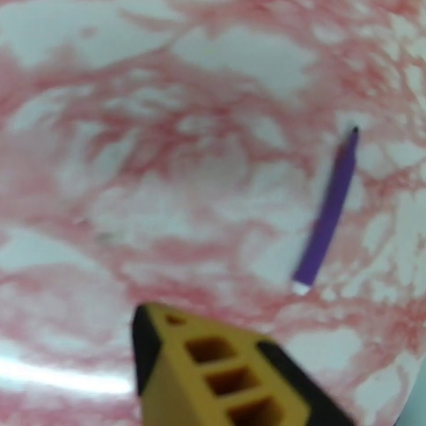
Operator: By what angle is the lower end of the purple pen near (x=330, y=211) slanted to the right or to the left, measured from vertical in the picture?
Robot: 19° left
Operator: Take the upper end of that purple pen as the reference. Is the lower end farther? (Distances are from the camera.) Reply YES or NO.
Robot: NO
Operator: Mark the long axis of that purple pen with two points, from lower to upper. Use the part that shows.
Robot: (x=297, y=293) and (x=353, y=126)
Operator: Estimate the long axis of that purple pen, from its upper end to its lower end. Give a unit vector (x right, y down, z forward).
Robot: [-0.42, 0.89, -0.16]
